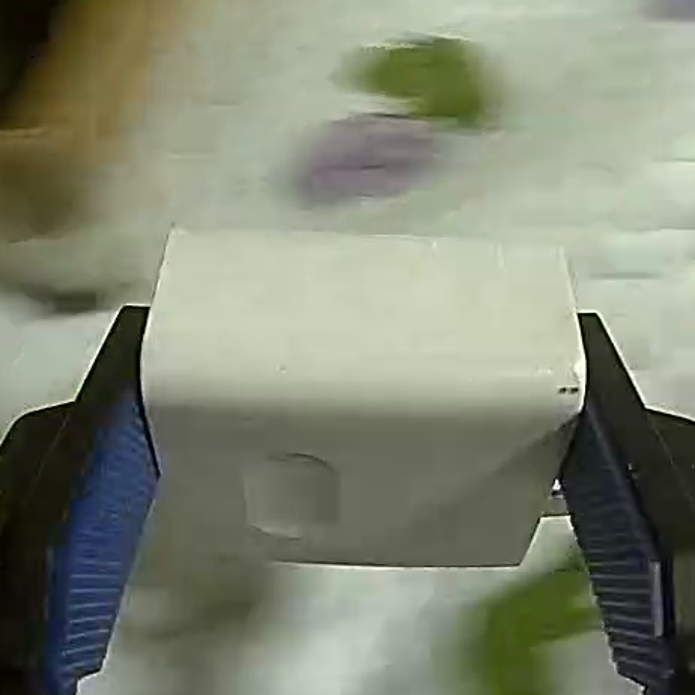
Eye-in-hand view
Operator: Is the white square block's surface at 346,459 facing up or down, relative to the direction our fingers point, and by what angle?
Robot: 15 degrees down
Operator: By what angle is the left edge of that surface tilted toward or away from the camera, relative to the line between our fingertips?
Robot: 1 degree away from the camera
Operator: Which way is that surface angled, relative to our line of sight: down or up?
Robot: down
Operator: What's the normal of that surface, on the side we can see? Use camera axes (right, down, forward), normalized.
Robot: (-0.02, 0.72, -0.70)
